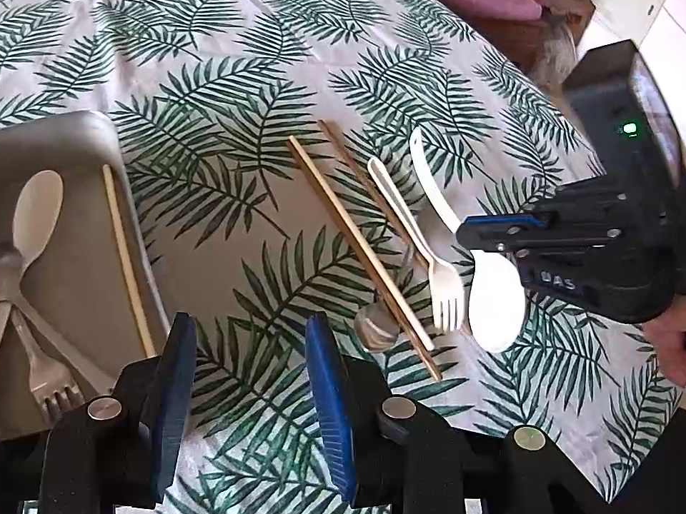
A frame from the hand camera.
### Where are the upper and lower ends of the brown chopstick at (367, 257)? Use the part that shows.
(287, 138) and (442, 378)

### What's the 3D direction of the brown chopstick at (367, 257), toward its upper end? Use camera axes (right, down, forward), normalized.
[-0.49, -0.79, 0.37]

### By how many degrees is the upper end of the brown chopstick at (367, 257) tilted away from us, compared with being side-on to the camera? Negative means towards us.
22

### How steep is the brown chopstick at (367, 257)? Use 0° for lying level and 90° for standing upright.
1 degree

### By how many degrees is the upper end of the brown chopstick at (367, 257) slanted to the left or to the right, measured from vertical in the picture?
Left by 33 degrees

